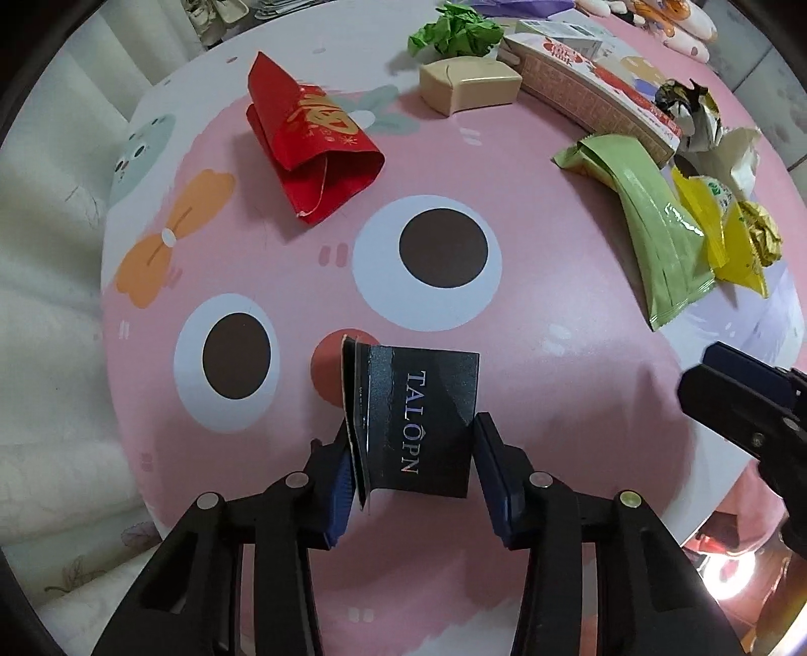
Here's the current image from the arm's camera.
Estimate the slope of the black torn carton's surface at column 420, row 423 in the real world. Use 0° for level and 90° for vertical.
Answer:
7 degrees
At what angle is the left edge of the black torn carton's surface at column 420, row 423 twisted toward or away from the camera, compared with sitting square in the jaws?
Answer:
2 degrees away
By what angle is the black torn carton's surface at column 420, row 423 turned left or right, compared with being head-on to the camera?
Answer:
0 degrees
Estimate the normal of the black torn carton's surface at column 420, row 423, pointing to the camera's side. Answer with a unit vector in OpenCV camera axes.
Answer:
(-0.06, -0.08, -1.00)
